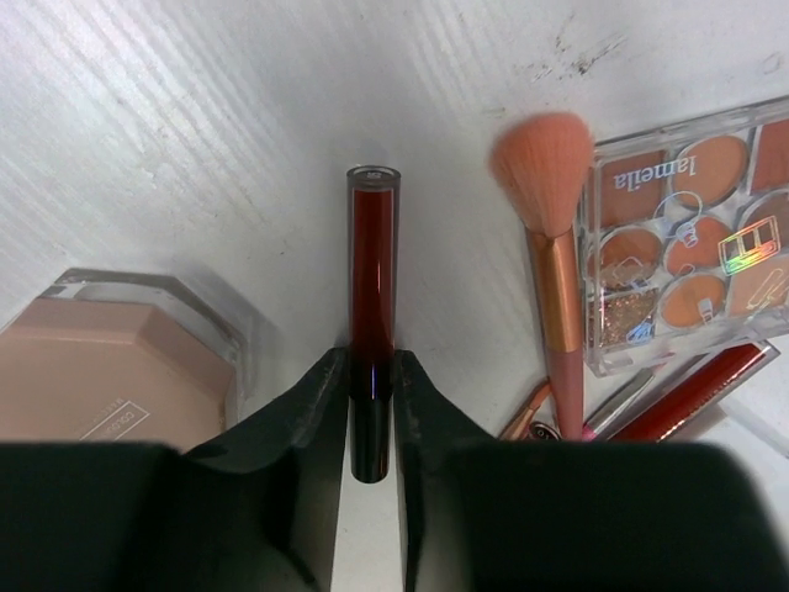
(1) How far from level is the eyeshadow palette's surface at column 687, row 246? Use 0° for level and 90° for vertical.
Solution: 1°.
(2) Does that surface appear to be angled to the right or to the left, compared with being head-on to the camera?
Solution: Right.
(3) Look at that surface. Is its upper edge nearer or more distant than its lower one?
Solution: Nearer.
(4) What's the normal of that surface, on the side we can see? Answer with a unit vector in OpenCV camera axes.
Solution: (0.09, 0.52, -0.85)
